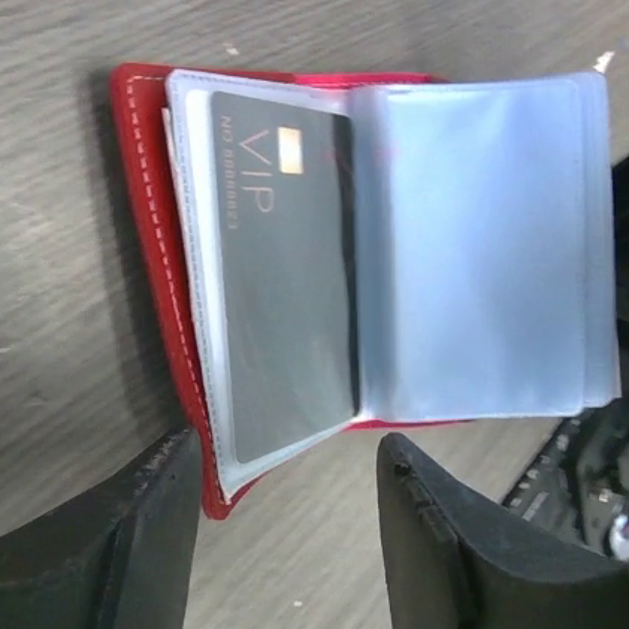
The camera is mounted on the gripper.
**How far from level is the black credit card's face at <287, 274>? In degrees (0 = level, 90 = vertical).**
3 deg.

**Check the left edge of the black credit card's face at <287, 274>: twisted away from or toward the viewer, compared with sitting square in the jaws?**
Toward the viewer.

